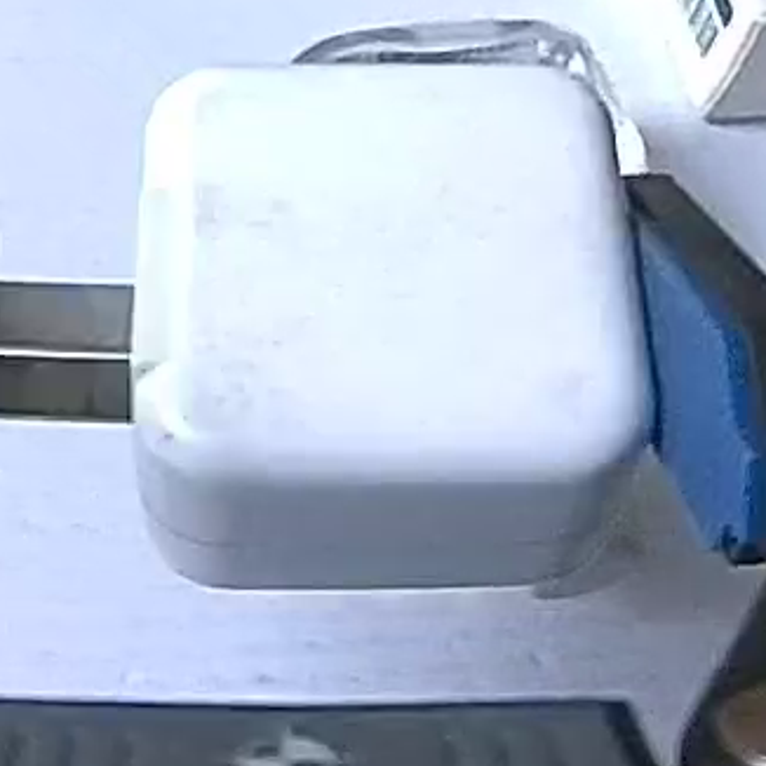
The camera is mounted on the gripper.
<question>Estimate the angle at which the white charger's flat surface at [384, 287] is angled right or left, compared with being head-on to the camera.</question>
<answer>4 degrees right.</answer>
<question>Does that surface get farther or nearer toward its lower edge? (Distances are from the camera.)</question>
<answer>Nearer.</answer>
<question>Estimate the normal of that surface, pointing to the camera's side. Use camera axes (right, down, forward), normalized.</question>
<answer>(0.06, -0.48, -0.88)</answer>
